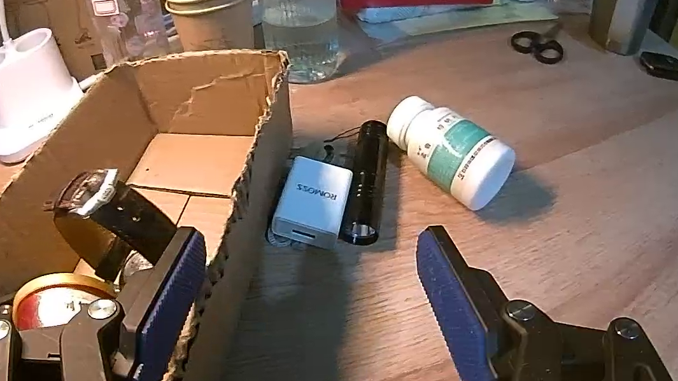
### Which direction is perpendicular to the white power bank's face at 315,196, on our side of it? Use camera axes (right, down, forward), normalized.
[0.17, -0.49, -0.86]

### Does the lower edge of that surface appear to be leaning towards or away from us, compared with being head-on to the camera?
towards

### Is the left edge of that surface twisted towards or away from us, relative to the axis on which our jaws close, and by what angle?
towards by 6°

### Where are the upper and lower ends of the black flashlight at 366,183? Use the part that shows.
374,120 and 357,245

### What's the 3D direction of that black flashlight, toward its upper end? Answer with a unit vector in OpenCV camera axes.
[0.14, -0.76, 0.63]

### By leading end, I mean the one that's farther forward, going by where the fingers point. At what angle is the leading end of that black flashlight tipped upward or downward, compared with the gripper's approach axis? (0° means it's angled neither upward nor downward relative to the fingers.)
up by 27°

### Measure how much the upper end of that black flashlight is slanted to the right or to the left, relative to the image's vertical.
right by 7°

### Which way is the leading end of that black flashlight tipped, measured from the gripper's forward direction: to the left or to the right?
right

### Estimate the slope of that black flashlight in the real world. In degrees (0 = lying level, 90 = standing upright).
1°

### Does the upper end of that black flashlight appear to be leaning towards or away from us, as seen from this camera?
away

